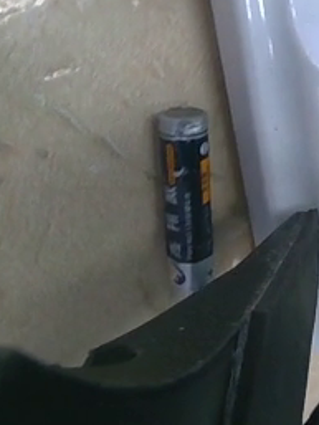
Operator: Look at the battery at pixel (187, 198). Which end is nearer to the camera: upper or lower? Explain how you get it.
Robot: Ends: upper (183, 106); lower (192, 293)
Axis, lower to upper (right, down, forward): [-0.07, -0.90, -0.44]
Result: The upper end
